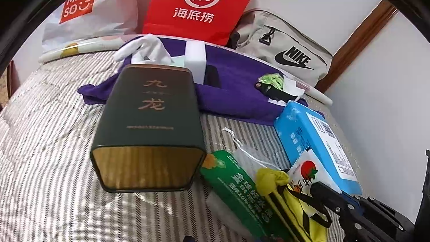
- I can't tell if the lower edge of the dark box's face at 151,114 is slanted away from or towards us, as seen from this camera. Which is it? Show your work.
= Normal (right, down, forward): x=0.33, y=-0.72, z=-0.61
Result: towards
